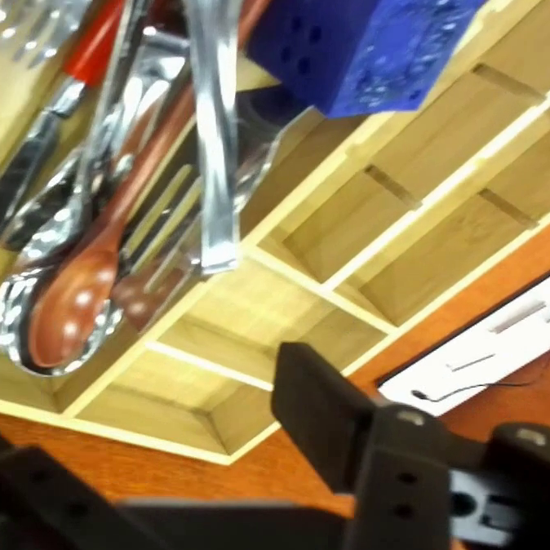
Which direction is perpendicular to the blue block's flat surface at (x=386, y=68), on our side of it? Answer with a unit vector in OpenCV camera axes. x=0.52, y=0.64, z=-0.57
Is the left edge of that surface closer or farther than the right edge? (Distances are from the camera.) Closer
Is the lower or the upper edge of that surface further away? Lower
